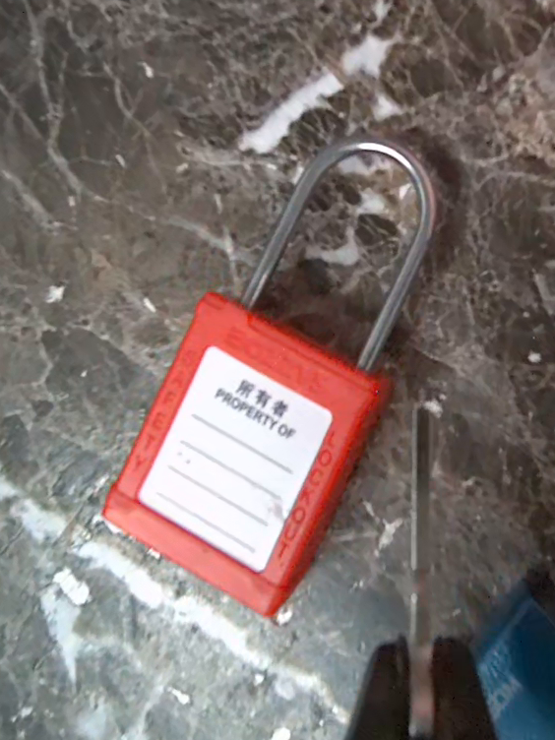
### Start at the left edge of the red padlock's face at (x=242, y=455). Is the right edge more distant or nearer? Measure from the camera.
Nearer

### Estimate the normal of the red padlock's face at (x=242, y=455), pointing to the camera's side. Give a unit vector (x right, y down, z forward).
x=-0.29, y=0.03, z=-0.96

